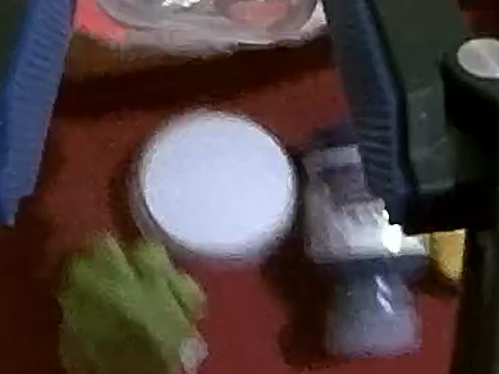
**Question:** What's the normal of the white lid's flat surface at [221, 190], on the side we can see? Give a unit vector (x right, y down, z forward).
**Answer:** x=0.20, y=-0.21, z=-0.96

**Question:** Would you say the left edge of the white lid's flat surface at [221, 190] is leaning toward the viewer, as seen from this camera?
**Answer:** Yes

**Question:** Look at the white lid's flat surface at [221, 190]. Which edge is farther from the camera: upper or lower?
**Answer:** The upper edge

